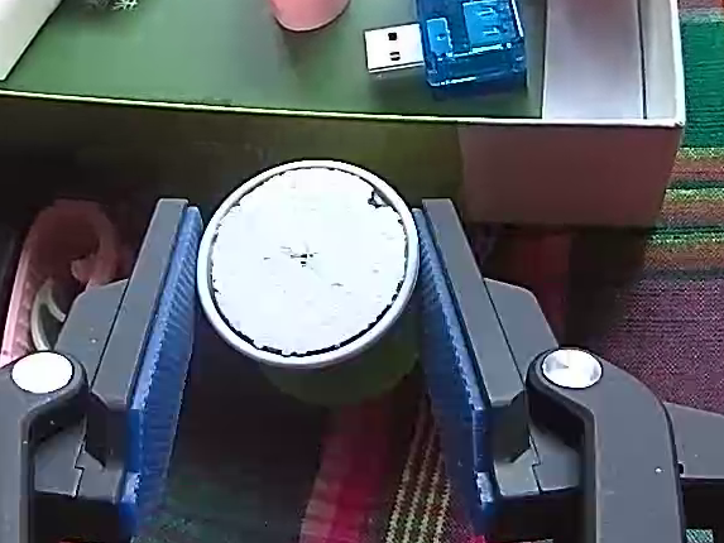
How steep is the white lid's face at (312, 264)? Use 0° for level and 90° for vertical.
8°
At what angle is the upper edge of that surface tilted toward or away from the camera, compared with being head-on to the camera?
Away by 28°
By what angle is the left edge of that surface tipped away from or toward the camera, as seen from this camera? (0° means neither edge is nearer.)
Away by 6°
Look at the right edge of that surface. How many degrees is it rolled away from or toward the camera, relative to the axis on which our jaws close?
Toward by 7°
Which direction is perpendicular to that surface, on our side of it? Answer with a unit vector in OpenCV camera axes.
x=-0.04, y=-0.46, z=-0.89
